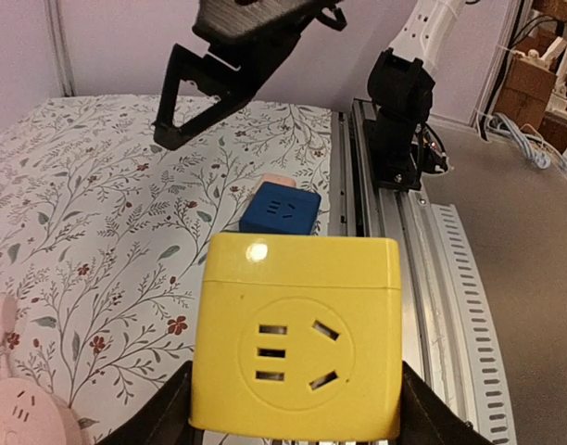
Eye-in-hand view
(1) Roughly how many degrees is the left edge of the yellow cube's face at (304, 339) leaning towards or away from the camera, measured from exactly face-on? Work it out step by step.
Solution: Normal (right, down, forward): (-0.08, -0.39, -0.92)
Result: 1° away from the camera
